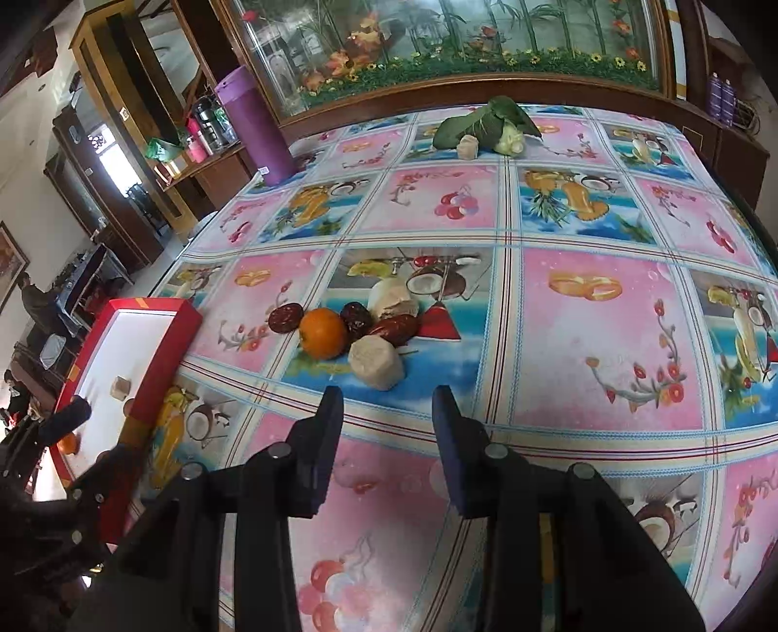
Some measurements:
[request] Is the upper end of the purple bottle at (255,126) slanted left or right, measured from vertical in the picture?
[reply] left
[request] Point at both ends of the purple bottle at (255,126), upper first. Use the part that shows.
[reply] (228,73) and (284,181)
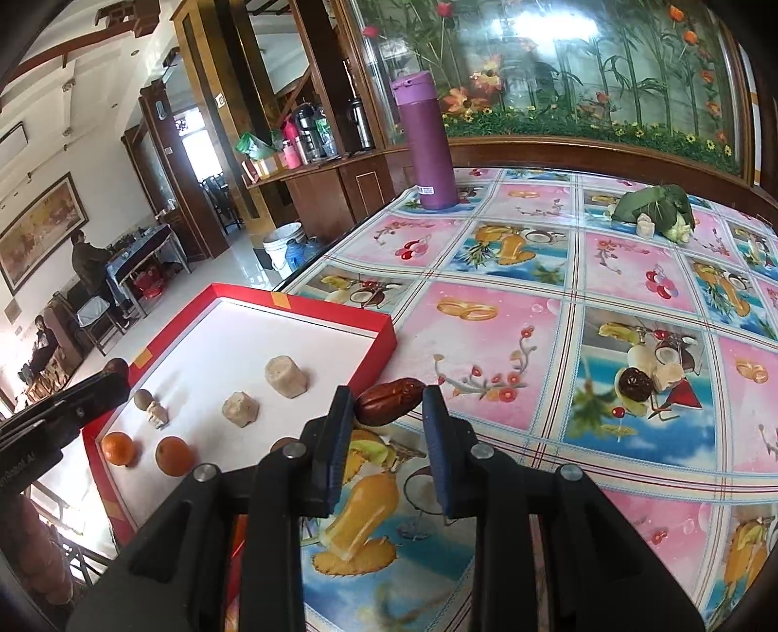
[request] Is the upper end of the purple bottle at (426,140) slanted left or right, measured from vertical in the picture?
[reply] left
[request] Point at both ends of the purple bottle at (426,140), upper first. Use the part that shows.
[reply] (408,74) and (441,209)
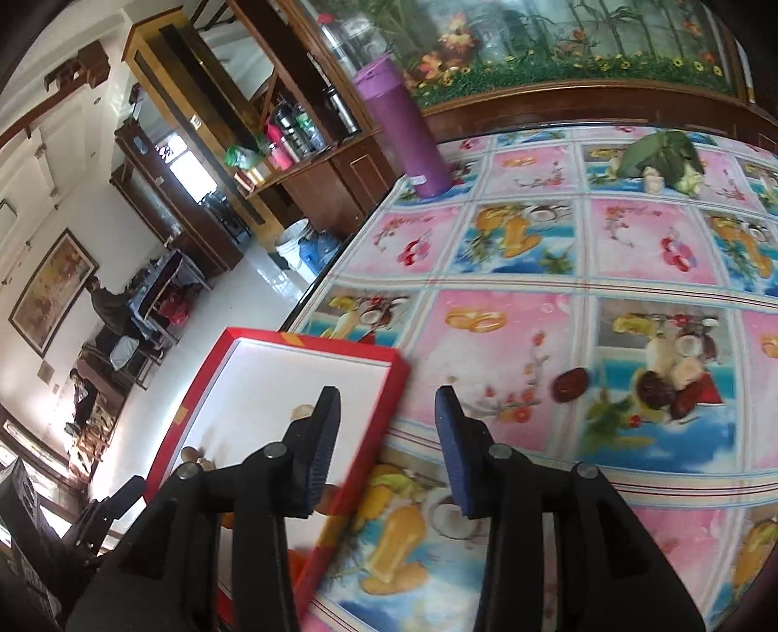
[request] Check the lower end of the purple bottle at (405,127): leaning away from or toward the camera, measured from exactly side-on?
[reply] away from the camera
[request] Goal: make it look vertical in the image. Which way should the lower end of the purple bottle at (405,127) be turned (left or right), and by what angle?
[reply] turn it 27° left
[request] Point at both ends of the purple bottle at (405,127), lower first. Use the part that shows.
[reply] (437,195) and (368,62)
